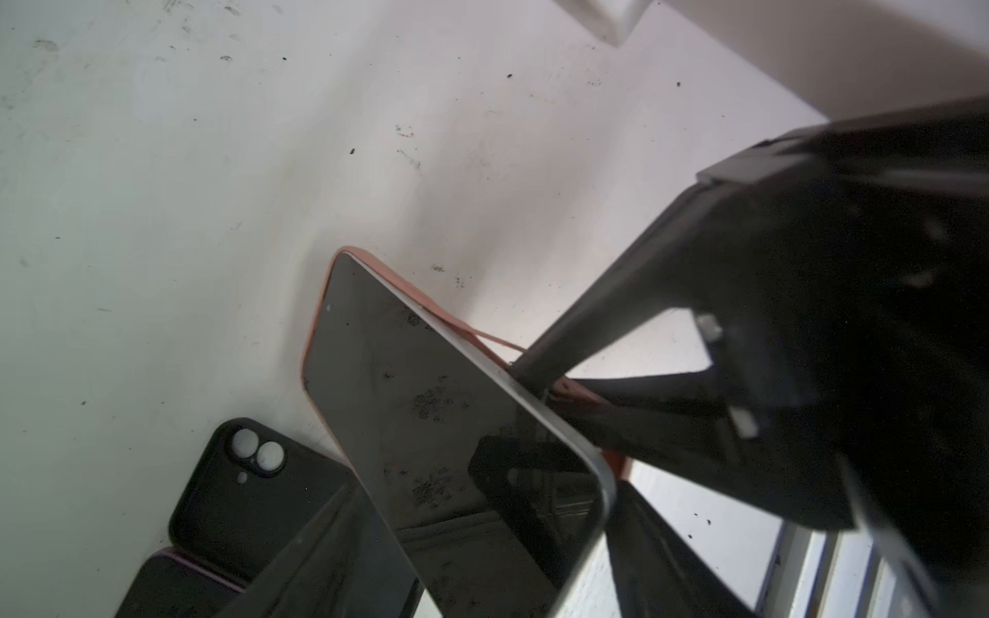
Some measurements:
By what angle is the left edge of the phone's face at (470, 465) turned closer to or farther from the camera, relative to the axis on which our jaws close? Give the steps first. Normal (right, down, forward): [-0.56, -0.05, -0.83]
Line between the fingertips: [1.00, 0.00, 0.03]
Result: 36° farther.
